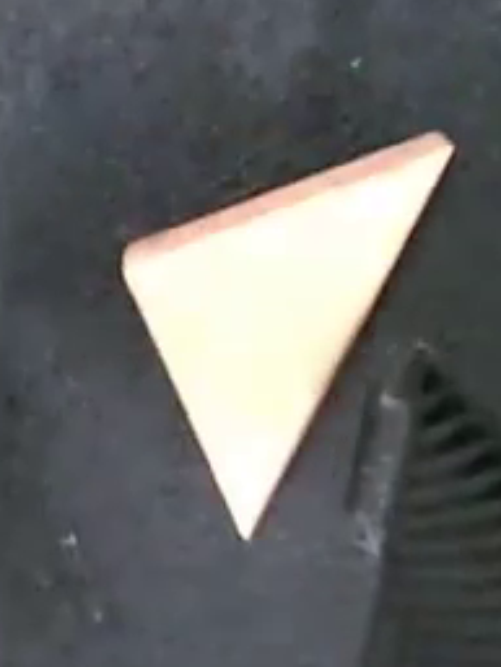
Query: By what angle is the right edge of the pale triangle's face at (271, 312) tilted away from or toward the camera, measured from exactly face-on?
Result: 8 degrees away
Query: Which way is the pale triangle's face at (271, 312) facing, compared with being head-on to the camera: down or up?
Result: Down
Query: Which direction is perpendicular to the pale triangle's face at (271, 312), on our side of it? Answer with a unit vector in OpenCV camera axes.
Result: (0.11, 0.40, -0.91)
